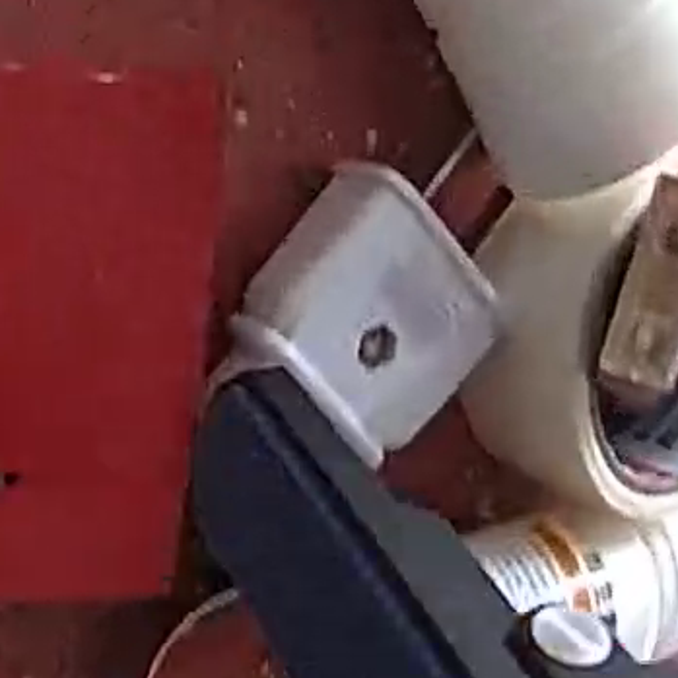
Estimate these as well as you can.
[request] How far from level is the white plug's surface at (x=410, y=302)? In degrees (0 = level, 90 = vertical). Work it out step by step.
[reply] Normal (right, down, forward): [0.42, 0.28, -0.87]
Up: [0.51, 0.16, -0.84]
Result: 9°.
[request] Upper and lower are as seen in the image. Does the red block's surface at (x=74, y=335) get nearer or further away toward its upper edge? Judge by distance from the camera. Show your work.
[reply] Normal (right, down, forward): [0.50, 0.16, -0.85]
Result: Nearer.
